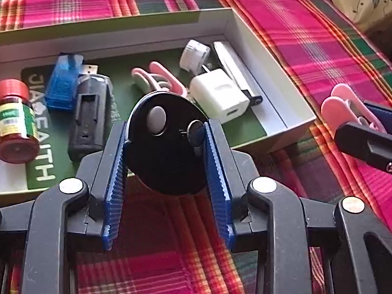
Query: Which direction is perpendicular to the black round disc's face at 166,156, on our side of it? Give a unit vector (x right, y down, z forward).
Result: [0.26, 0.07, -0.96]
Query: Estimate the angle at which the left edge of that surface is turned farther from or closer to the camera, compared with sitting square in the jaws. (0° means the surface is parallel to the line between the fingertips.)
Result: Closer to the camera by 8 degrees.
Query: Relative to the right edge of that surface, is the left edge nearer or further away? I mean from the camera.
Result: Nearer.
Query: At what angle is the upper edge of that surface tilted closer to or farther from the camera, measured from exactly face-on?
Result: Closer to the camera by 6 degrees.
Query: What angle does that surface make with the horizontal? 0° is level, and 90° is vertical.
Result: 34 degrees.
